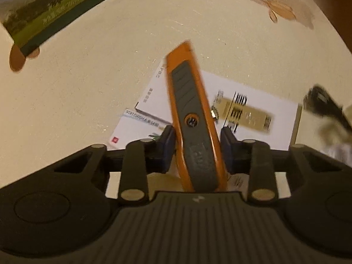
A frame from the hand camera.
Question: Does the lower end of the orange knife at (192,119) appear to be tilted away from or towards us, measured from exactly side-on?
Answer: towards

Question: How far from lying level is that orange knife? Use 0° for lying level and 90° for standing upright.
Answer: 7 degrees

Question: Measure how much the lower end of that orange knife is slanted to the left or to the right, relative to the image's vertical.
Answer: right by 12 degrees

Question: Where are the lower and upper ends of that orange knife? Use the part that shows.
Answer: (209,194) and (176,43)

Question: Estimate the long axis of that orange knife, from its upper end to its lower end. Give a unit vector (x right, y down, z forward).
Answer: [0.15, 0.91, -0.39]

